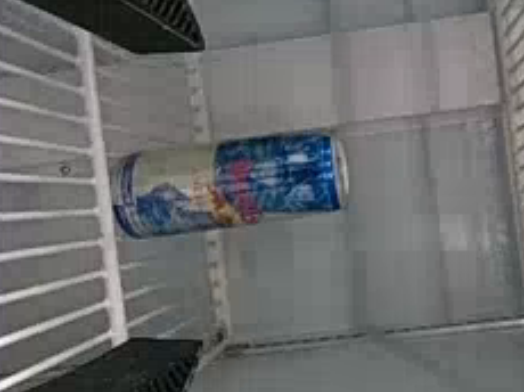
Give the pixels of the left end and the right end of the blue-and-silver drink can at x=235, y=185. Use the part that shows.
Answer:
x=112, y=200 and x=345, y=172
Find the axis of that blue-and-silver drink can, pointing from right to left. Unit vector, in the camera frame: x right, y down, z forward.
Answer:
x=-0.95, y=0.12, z=0.29
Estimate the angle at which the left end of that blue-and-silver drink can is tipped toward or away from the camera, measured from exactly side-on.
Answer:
20 degrees away
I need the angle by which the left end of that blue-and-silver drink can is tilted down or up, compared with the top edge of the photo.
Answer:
7 degrees down
